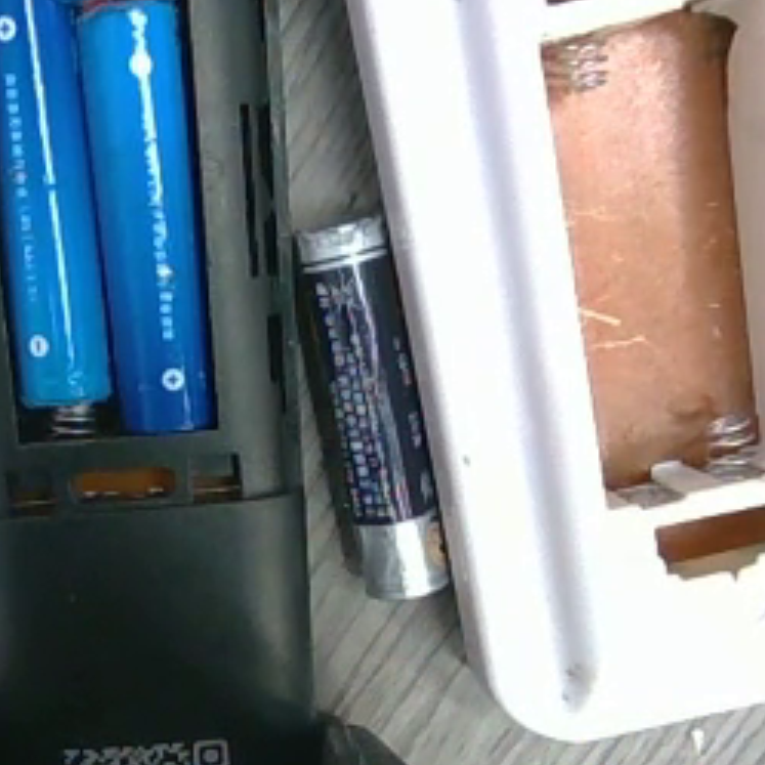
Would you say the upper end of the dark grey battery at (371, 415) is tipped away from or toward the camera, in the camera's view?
toward
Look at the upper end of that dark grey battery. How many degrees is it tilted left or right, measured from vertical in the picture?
left by 11°
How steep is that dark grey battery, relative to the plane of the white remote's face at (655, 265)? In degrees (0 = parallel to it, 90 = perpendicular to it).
3°
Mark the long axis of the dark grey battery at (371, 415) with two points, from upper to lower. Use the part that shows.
(335, 224) and (406, 600)
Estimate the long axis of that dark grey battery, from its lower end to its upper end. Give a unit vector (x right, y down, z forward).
[-0.19, -0.97, -0.15]
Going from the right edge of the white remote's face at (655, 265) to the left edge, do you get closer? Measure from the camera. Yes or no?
yes
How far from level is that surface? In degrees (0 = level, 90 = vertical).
4°
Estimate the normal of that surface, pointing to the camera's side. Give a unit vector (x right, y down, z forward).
[0.21, 0.16, -0.97]
